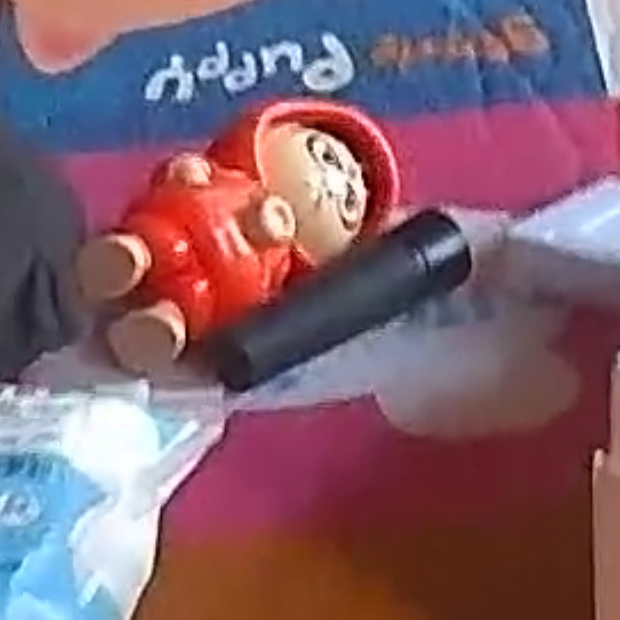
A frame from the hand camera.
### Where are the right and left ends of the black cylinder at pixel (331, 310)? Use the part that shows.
(470, 238) and (193, 384)

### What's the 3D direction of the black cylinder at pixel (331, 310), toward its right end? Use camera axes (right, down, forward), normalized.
x=0.75, y=-0.39, z=0.53

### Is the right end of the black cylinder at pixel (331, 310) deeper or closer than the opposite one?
deeper

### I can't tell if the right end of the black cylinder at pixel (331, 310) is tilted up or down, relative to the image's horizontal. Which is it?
up

